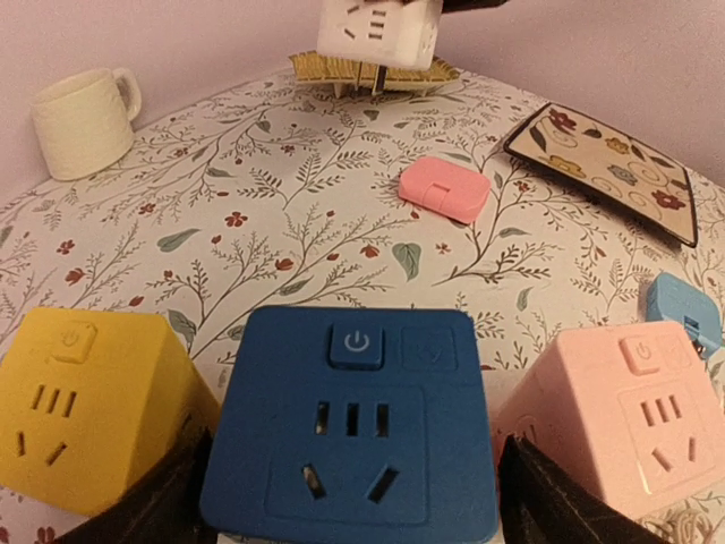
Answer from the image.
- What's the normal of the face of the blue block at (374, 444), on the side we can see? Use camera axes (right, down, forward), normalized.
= (-0.01, -0.72, -0.70)
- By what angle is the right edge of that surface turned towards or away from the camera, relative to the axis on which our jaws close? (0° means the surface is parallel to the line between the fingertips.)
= 1 degree towards
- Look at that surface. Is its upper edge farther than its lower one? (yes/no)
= yes
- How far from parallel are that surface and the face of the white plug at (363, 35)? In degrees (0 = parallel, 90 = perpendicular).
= 78 degrees
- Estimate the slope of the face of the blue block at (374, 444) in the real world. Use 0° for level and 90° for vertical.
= 5 degrees
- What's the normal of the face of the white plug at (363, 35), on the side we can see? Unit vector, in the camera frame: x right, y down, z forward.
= (-0.39, 0.48, -0.79)
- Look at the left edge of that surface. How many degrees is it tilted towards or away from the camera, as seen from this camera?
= 23 degrees away
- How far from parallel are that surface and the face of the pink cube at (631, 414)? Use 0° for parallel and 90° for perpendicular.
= 77 degrees
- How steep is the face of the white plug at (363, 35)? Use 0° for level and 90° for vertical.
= 77 degrees
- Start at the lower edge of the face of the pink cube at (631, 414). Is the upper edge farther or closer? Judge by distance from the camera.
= farther
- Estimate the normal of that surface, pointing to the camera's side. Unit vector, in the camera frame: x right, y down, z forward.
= (0.03, -0.69, -0.72)
